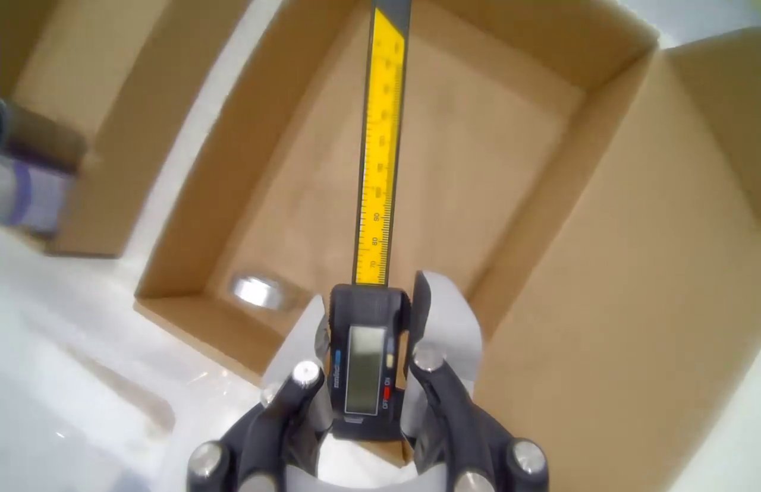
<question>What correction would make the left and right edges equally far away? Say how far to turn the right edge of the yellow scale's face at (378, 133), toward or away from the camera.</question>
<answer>turn it toward the camera by 5 deg</answer>
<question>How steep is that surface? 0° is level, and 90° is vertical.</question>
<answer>8 deg</answer>
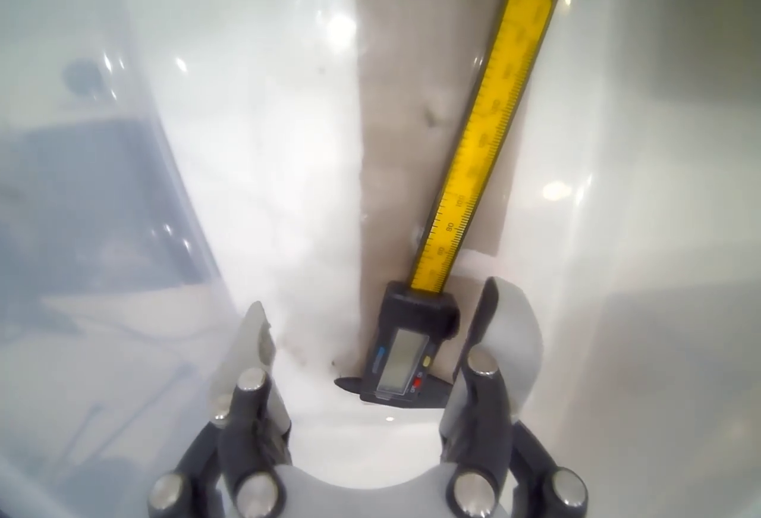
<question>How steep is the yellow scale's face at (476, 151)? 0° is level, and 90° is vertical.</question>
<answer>5 deg</answer>
